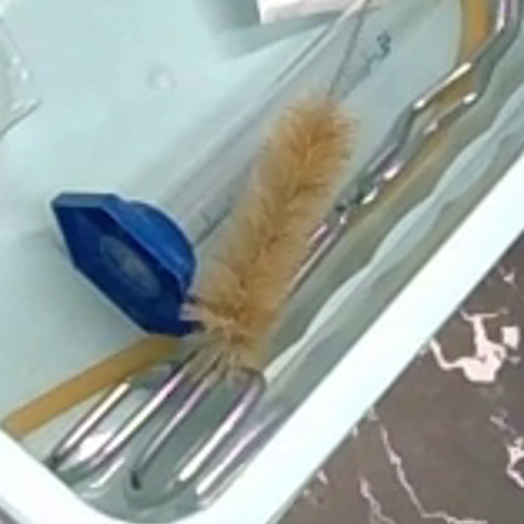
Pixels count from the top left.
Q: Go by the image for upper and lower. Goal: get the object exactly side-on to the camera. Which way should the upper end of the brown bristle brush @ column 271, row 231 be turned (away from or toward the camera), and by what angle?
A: Turn it 32° toward the camera
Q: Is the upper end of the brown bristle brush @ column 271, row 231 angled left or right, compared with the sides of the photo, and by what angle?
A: 24° right
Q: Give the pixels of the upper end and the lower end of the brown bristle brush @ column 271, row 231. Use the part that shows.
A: column 332, row 98 and column 211, row 364
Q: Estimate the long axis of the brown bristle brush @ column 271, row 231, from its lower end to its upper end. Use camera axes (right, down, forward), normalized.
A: x=0.35, y=-0.79, z=0.50
